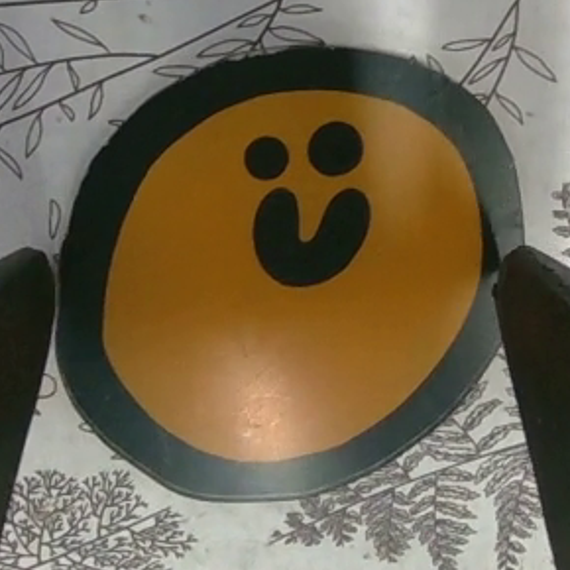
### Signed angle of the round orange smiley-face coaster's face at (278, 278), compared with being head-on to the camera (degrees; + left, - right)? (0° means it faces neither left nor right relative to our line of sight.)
-5

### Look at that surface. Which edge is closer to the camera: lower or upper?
The upper edge

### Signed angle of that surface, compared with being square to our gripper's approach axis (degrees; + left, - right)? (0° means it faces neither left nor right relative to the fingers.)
-6

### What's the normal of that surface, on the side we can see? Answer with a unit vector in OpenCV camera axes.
(0.09, 0.38, -0.92)

